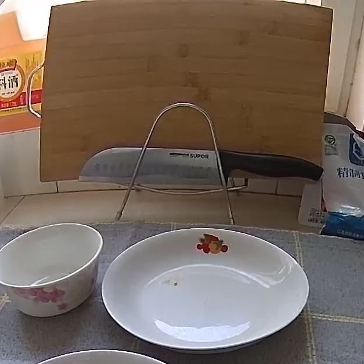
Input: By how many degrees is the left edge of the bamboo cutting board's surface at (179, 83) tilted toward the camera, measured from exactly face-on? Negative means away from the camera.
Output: -4
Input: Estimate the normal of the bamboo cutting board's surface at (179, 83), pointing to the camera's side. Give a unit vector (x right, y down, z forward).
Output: x=-0.05, y=0.05, z=-1.00
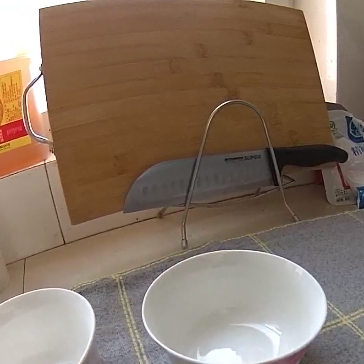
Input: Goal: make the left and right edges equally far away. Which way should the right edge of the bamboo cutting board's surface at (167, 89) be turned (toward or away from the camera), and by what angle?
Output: turn it 20° toward the camera
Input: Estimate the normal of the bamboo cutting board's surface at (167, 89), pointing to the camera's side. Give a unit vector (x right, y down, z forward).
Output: x=0.36, y=-0.08, z=-0.93
